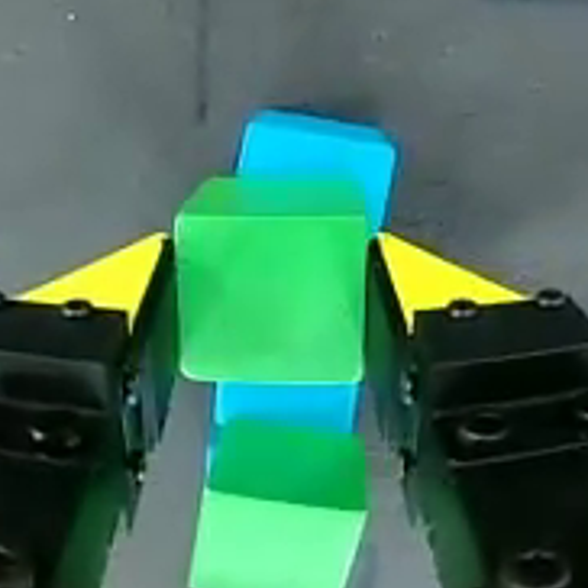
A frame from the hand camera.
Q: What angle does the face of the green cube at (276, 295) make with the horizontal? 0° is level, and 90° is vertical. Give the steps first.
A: Normal (right, down, forward): [0.00, 0.38, -0.93]
Up: [-0.04, 0.35, -0.94]
Result: 3 degrees
